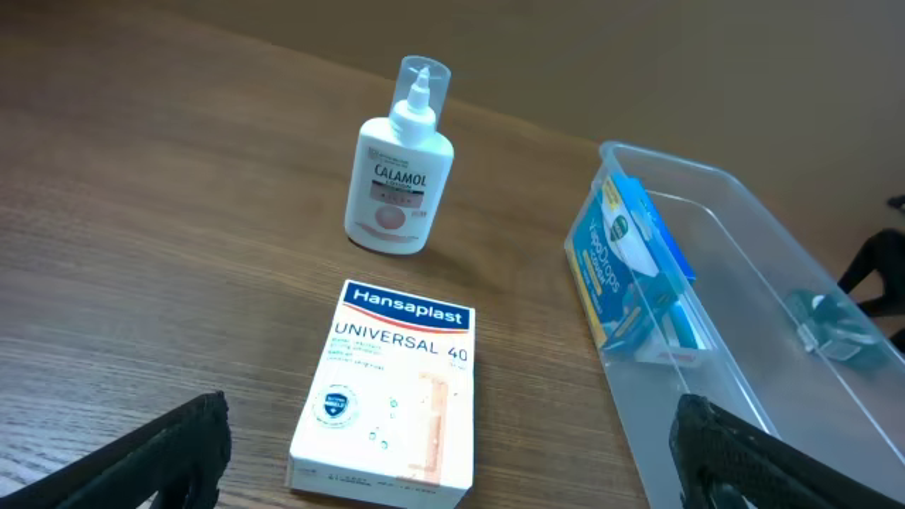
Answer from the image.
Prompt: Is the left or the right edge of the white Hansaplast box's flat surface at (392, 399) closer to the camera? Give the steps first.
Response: Normal (right, down, forward): [0.26, -0.69, -0.67]
Result: the left edge

